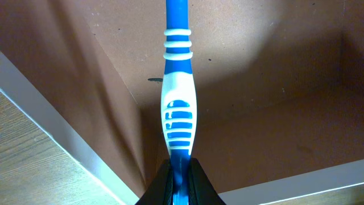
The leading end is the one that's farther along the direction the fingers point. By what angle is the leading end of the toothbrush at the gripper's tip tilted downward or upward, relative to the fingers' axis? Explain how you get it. Ends: upper (177, 0); lower (180, 204)
Axis, lower to upper (right, down, forward): [-0.01, -0.98, -0.19]
Fingers: [0.00, -0.44, 0.90]
Result: up by 75°
